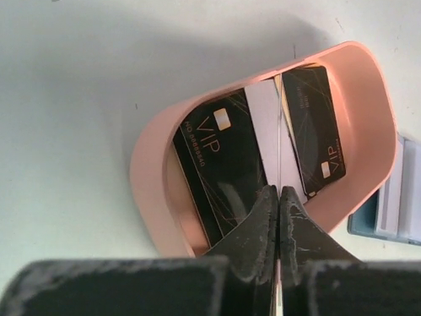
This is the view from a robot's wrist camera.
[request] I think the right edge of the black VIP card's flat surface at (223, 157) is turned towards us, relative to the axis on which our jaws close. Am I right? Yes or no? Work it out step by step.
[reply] Normal (right, down, forward): [0.53, -0.02, -0.85]
Line between the fingertips: [0.98, 0.00, -0.20]
Result: No
